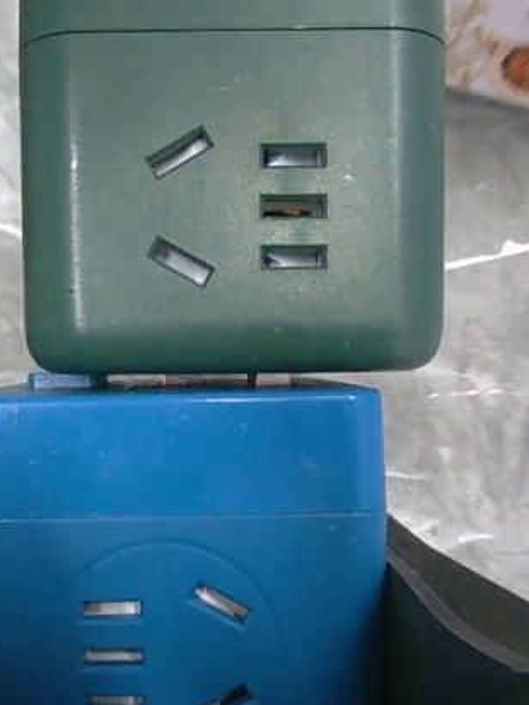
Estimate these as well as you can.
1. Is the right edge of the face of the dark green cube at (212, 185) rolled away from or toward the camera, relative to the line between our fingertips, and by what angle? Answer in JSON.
{"direction": "away", "degrees": 1}
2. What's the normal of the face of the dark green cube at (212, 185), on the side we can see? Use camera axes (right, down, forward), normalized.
x=0.09, y=-0.03, z=-0.99
